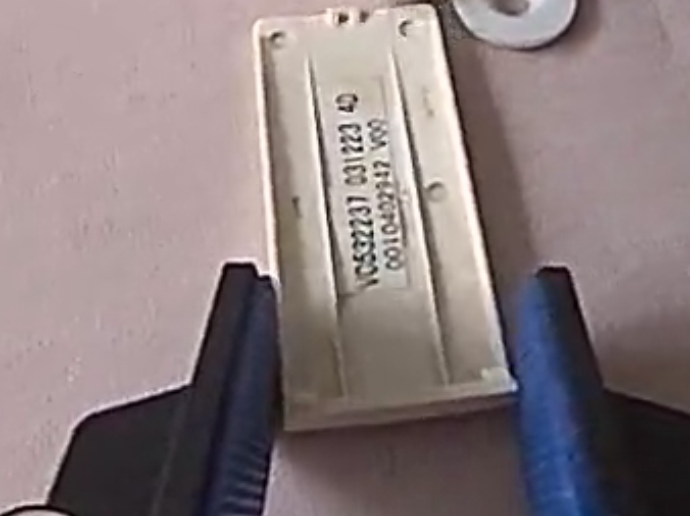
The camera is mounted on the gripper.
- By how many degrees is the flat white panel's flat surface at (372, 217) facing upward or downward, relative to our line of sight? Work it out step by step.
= Normal (right, down, forward): [0.00, -0.50, -0.87]
Result: up by 32°
